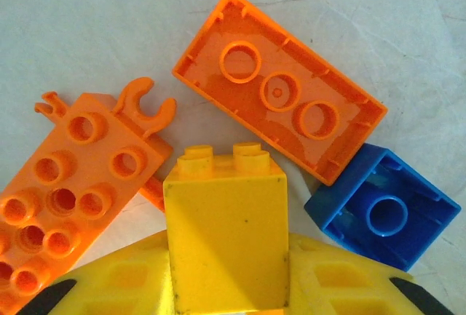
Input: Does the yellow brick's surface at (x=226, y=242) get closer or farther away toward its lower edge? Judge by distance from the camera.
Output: Farther away.
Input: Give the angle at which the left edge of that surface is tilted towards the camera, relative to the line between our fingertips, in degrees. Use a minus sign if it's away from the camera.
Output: 2
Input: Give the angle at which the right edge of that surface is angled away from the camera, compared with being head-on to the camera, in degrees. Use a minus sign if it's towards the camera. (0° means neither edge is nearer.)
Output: 2
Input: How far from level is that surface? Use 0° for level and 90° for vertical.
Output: 2 degrees.
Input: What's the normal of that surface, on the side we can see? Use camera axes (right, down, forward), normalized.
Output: [0.05, 0.14, -0.99]
